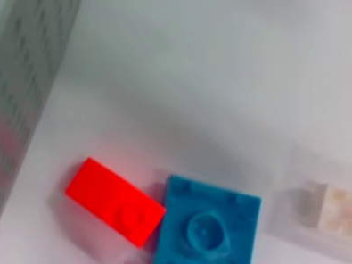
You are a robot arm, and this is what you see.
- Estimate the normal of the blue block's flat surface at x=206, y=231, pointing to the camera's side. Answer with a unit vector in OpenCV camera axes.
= x=0.16, y=-0.18, z=-0.97
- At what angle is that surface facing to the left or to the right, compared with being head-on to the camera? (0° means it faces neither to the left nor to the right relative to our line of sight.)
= To the right by 12°
